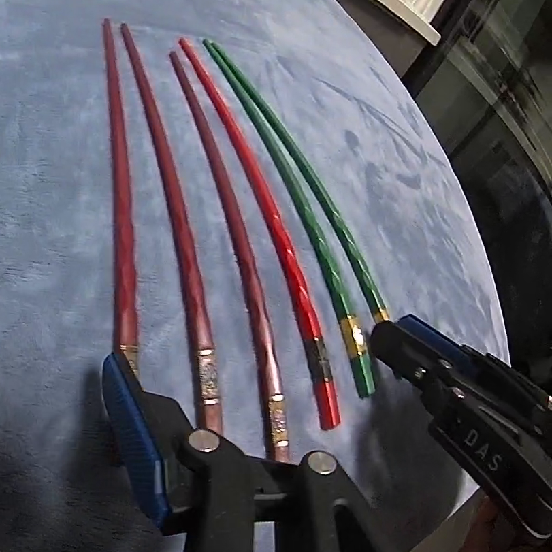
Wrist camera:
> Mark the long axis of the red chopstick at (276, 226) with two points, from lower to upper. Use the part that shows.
(331, 429) and (181, 39)
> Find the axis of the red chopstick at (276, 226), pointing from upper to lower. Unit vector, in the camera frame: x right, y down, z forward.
[0.32, 0.90, -0.28]
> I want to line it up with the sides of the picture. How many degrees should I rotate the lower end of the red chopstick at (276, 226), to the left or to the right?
Turn it left by 21 deg.
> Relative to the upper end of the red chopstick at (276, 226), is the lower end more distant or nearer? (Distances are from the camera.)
Nearer.
